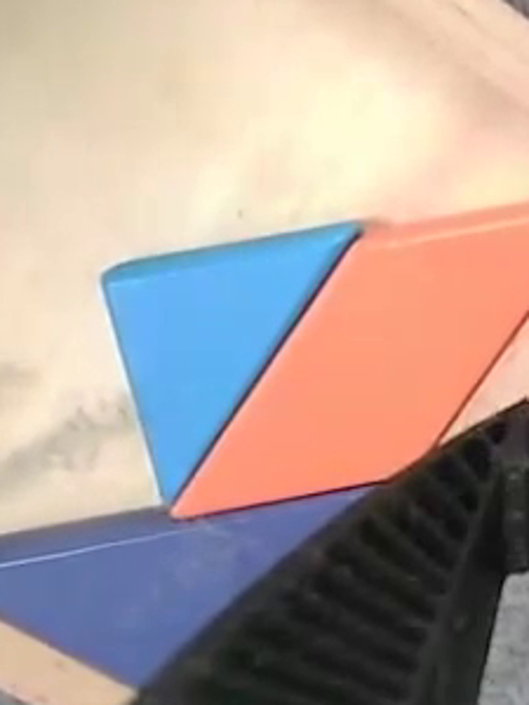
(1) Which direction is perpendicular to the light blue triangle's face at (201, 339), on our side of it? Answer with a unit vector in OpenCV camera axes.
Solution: (-0.22, 0.25, -0.94)
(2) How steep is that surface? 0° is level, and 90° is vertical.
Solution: 2 degrees
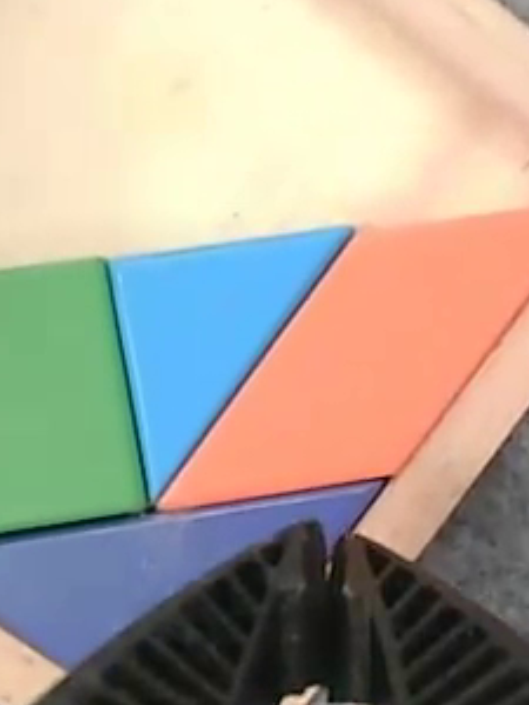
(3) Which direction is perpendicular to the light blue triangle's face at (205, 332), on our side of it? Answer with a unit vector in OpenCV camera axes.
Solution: (-0.02, 0.00, -1.00)
